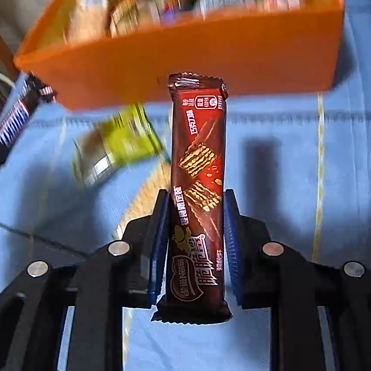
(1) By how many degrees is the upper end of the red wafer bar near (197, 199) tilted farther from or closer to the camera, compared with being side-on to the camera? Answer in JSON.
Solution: {"direction": "farther", "degrees": 7}
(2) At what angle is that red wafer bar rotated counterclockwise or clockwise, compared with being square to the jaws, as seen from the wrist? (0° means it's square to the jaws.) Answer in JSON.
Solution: {"direction": "CW", "degrees": 2}
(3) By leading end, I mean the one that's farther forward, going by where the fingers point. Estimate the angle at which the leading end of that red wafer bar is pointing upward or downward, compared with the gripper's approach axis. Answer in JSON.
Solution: {"direction": "up", "degrees": 54}
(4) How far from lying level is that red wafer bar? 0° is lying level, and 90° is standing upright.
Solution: 7 deg.
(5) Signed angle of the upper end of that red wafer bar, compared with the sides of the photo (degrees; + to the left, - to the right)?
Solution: -2
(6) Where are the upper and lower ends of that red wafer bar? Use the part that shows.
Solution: (200, 73) and (193, 323)
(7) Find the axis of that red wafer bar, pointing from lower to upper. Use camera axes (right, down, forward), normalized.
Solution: x=0.04, y=-0.99, z=0.15
